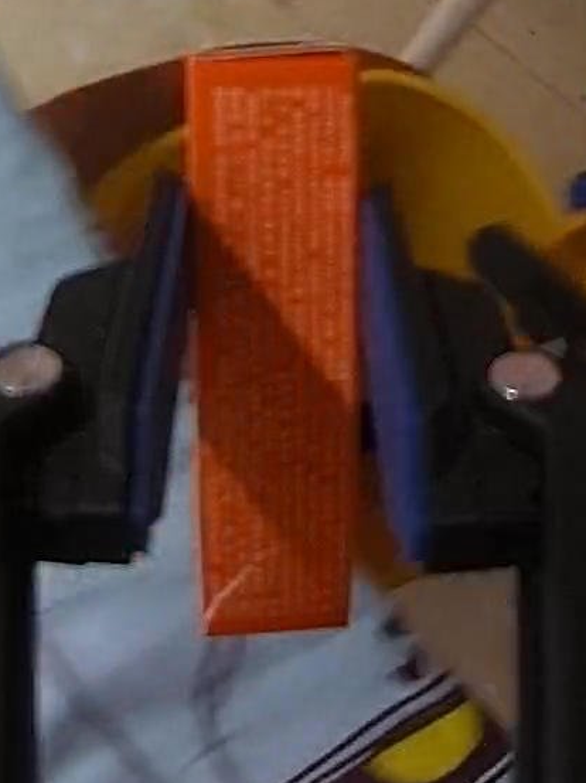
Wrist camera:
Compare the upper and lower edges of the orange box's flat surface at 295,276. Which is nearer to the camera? Upper.
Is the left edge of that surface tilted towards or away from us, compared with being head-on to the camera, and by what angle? Towards by 8 degrees.
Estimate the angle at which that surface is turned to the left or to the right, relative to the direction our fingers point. Right by 6 degrees.
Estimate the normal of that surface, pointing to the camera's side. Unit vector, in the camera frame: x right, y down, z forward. x=0.13, y=0.29, z=-0.95
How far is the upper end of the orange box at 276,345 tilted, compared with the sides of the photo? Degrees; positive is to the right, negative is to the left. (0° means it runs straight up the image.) 0
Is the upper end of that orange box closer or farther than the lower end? Closer.
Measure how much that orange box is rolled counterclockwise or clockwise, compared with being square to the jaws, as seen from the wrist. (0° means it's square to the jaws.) CCW by 1 degree.
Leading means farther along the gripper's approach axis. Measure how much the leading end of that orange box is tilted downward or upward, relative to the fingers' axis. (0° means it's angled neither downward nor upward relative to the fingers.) Up by 67 degrees.
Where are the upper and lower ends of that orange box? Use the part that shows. 274,50 and 277,634
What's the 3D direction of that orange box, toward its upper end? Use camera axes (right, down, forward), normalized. x=0.00, y=-0.95, z=-0.30
